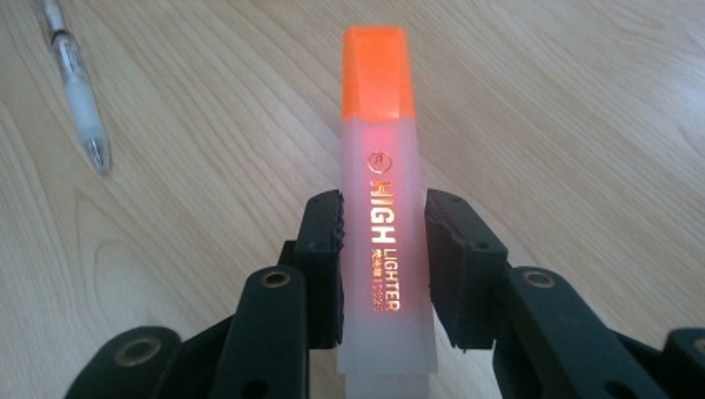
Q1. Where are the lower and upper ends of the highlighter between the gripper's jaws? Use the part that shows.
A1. (387, 398) and (380, 25)

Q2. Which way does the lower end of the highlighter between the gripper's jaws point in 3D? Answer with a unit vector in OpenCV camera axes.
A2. (-0.01, 0.95, -0.31)

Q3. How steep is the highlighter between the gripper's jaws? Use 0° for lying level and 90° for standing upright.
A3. 6°

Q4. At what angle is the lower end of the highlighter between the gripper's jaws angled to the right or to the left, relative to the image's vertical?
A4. 1° right

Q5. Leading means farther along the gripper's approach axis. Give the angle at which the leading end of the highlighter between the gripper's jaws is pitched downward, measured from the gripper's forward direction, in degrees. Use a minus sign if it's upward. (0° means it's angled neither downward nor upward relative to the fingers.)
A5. -54

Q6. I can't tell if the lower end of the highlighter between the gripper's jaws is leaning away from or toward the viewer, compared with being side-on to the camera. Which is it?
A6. Toward

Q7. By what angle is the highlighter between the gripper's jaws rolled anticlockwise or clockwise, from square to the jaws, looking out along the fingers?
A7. 0°

